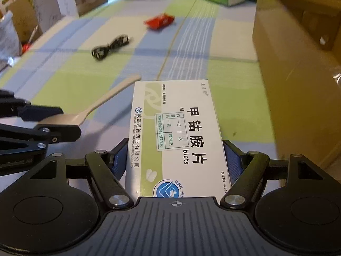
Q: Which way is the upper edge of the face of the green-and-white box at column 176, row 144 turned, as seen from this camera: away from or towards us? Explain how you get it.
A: Normal (right, down, forward): [-0.02, -0.55, -0.84]
Result: away from us
